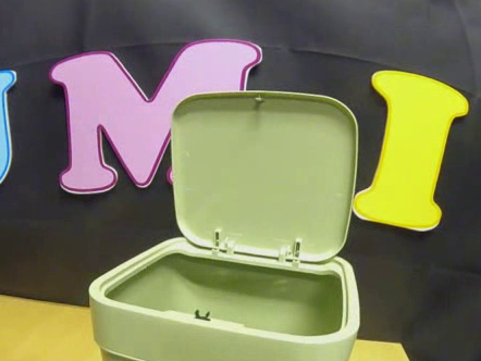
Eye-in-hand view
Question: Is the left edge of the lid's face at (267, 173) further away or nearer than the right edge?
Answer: Further away.

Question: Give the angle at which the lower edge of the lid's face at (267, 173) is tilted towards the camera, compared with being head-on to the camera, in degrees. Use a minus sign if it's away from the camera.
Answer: -4

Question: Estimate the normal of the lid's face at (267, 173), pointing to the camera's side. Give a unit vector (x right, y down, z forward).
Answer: [-0.26, 0.10, -0.96]

